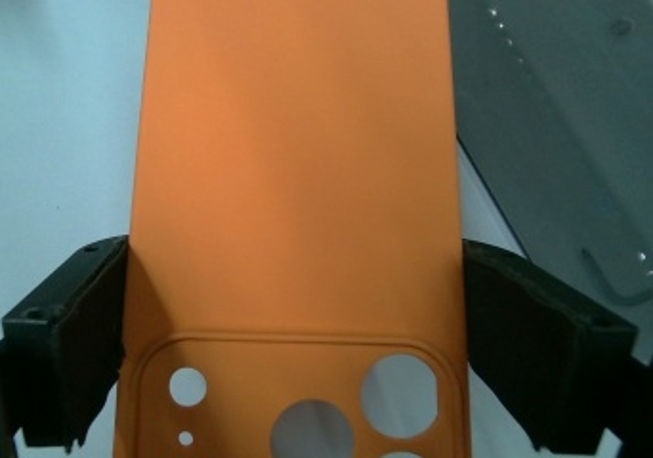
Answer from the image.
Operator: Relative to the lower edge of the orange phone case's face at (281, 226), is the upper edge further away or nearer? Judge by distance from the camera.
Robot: Further away.
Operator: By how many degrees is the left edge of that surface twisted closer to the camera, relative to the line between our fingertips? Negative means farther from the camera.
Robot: -1
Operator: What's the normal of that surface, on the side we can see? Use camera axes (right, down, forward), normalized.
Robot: [0.17, -0.20, -0.96]
